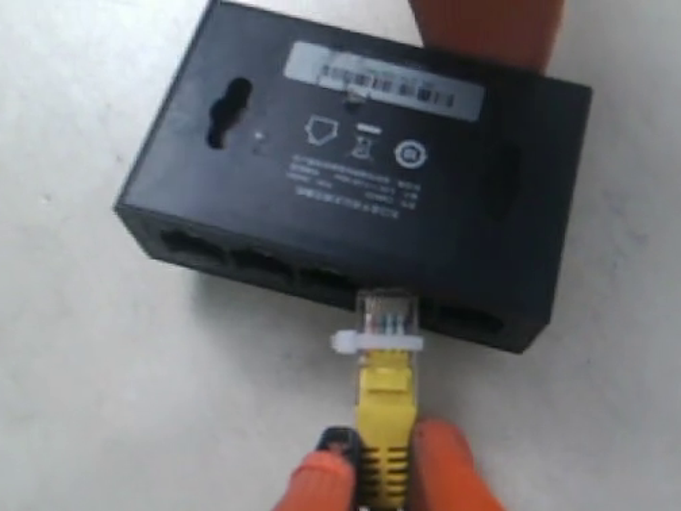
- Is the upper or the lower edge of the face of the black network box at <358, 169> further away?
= upper
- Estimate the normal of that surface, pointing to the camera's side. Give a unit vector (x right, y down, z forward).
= x=-0.08, y=-0.23, z=-0.97
